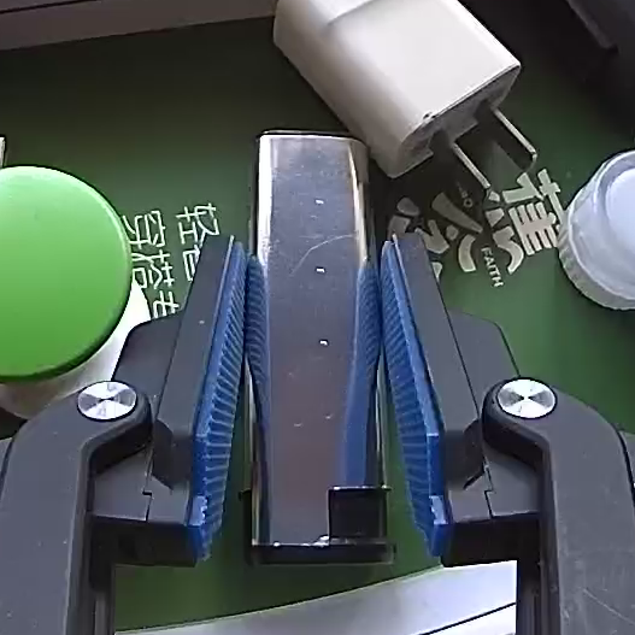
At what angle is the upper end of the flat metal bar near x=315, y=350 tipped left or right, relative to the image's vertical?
0°.
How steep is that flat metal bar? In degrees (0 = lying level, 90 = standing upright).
0°.
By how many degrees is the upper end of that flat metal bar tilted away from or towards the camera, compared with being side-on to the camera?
18° away from the camera.
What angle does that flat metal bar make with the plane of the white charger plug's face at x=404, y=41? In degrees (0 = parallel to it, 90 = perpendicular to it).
3°.
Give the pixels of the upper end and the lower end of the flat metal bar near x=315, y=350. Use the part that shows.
x=313, y=132 and x=316, y=565
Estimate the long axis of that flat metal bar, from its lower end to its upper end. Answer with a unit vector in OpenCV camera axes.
x=-0.01, y=-0.95, z=0.32
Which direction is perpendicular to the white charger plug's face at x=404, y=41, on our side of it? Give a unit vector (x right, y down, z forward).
x=0.16, y=-0.28, z=-0.95
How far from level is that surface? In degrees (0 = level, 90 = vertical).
3°.
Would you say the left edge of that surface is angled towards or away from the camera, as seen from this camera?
Towards the camera.
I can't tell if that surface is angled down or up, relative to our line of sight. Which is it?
Up.
